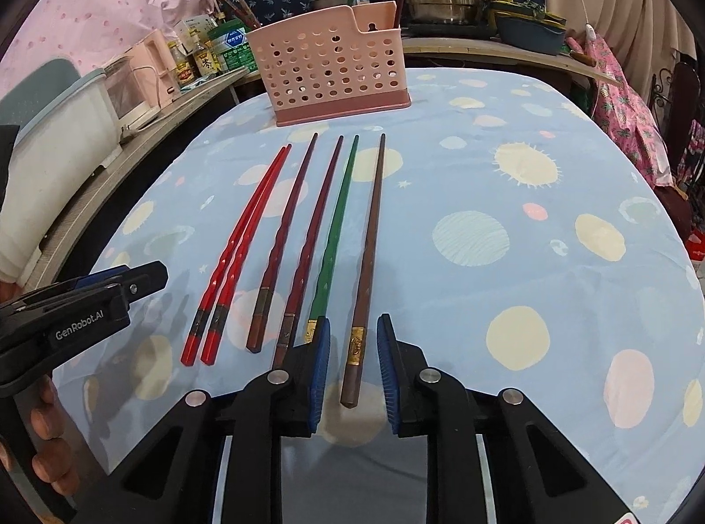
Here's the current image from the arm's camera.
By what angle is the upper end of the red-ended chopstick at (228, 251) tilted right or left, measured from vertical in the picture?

25° right

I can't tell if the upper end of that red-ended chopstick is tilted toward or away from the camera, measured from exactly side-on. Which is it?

away from the camera

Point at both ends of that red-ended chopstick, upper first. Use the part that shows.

(287, 143) and (185, 365)

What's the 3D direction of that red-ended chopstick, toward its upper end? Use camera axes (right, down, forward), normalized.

[0.12, -0.80, 0.59]

